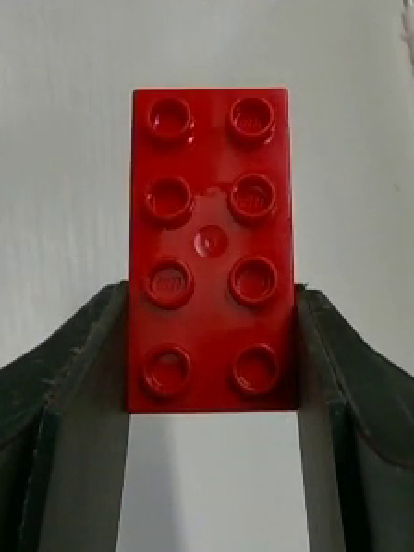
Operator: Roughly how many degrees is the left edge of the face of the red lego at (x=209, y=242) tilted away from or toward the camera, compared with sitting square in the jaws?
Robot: toward the camera by 2 deg
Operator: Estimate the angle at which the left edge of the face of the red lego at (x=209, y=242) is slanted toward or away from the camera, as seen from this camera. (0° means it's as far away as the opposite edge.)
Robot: away from the camera by 1 deg
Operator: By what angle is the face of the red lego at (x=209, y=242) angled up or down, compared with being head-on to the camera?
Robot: up by 11 deg
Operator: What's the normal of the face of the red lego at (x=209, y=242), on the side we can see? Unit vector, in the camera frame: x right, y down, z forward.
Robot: (-0.02, -0.14, -0.99)
